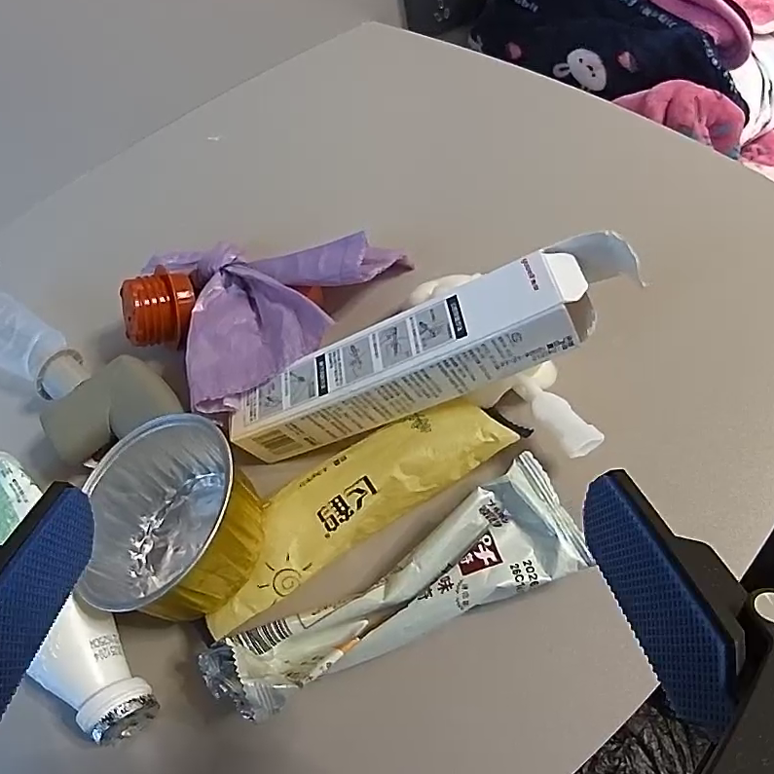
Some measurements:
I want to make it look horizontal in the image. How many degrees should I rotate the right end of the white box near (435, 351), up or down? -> Turn it down by 25°.
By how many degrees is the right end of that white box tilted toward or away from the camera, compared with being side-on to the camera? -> Toward by 14°.
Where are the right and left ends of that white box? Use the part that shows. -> (635, 255) and (232, 441)
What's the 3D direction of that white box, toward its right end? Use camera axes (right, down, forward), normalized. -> (0.87, -0.38, -0.31)
